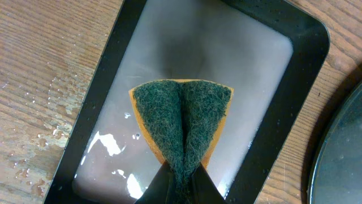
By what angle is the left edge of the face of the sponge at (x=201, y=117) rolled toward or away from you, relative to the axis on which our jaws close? toward by 2°
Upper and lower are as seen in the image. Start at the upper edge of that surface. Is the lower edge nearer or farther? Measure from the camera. nearer
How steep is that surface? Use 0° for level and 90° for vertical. 37°
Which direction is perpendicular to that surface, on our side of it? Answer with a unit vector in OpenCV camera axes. x=0.03, y=-0.48, z=-0.88
